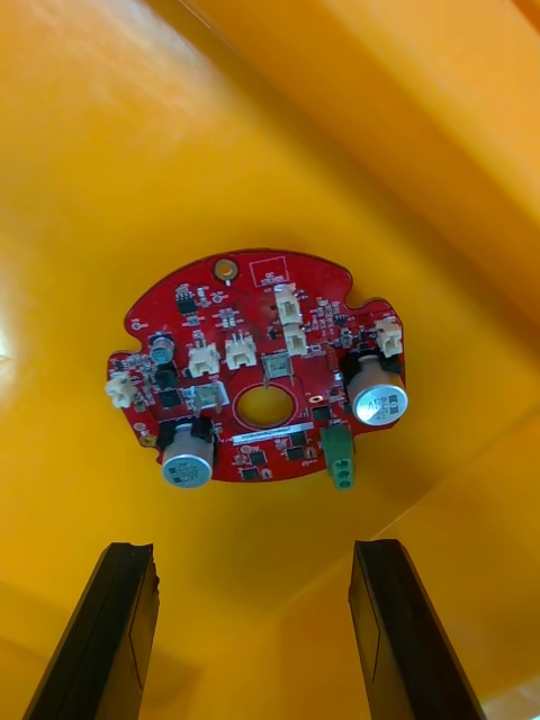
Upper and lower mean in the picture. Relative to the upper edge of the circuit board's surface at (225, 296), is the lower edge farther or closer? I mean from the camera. farther
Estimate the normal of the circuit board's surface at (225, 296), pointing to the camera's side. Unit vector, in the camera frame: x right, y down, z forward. (0.06, 0.57, -0.82)
